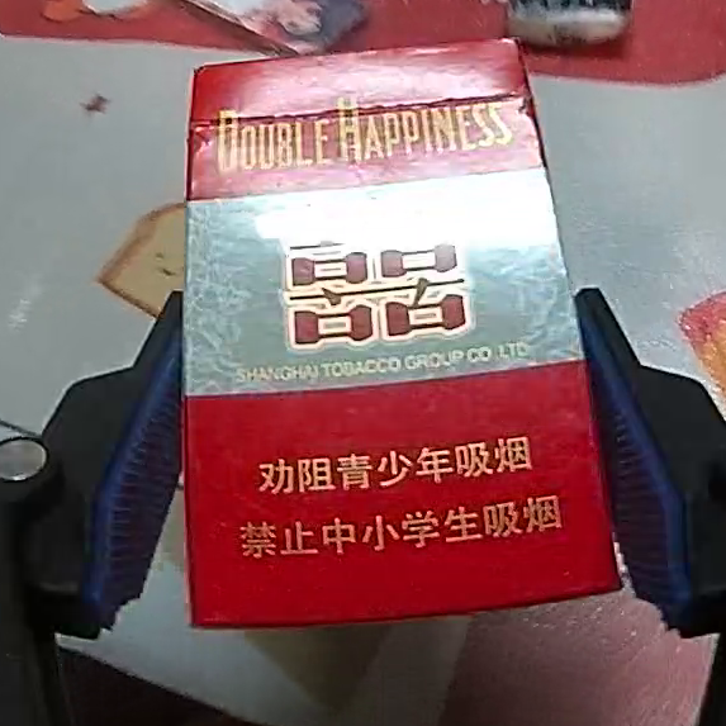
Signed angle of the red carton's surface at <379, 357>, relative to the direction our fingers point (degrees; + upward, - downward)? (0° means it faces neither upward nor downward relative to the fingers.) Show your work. Normal (right, down, forward): x=-0.07, y=-0.22, z=-0.97
Fingers: x=0.03, y=-0.54, z=0.84
Result: 45
